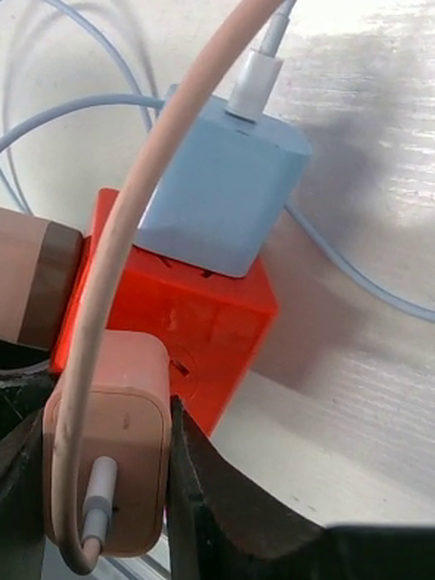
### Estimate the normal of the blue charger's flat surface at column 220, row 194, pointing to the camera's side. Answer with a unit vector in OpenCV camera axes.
x=0.09, y=0.43, z=-0.90

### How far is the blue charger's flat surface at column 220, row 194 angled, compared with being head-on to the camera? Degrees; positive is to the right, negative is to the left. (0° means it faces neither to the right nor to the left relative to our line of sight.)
6

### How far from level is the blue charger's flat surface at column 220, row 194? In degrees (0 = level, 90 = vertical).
46 degrees

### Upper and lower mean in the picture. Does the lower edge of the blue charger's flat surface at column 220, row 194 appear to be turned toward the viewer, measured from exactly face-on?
no

